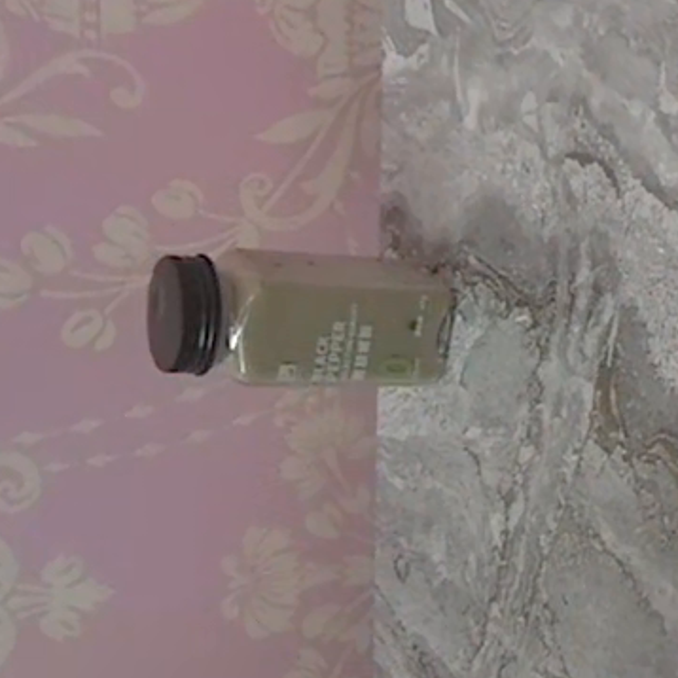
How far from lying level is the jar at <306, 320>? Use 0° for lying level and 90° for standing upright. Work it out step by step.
Ends: left <144, 316>; right <455, 324>
Axis, right to left (right, down, forward): [-0.93, -0.01, -0.37]
Up: [-0.92, -0.02, -0.39]
Result: 89 deg
